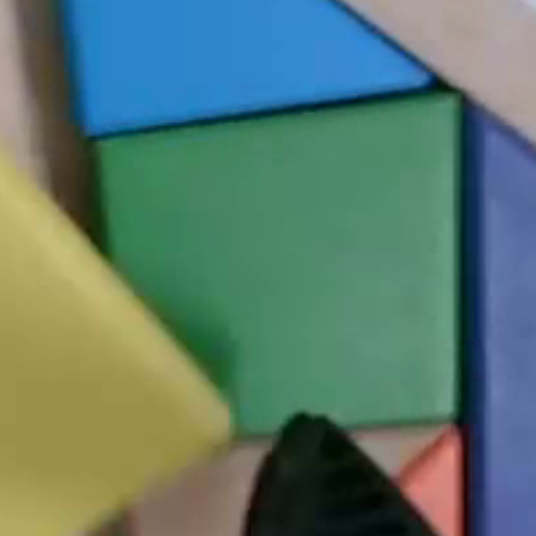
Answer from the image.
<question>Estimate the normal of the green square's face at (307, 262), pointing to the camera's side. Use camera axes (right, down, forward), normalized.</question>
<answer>[0.23, 0.29, -0.93]</answer>
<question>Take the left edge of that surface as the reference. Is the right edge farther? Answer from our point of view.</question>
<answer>yes</answer>
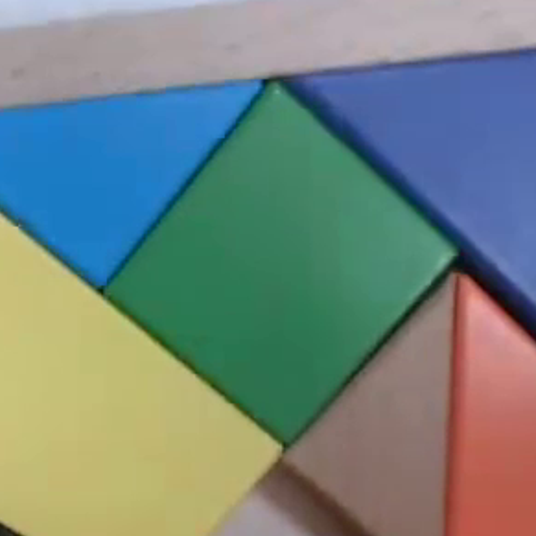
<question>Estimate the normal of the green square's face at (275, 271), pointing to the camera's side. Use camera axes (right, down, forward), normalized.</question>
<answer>[0.31, 0.09, -0.95]</answer>
